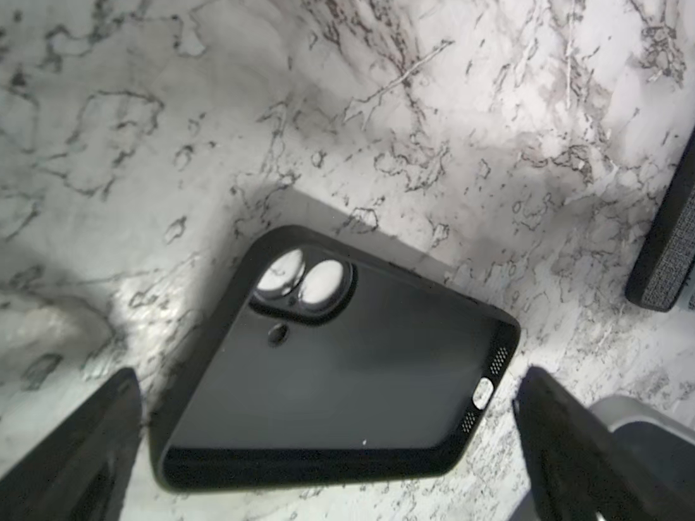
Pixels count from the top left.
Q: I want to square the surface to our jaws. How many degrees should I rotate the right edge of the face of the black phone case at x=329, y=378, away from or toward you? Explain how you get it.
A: Normal (right, down, forward): x=0.55, y=0.45, z=-0.70
Line between the fingertips: x=1.00, y=-0.01, z=0.06
Result: Turn it 30° toward me
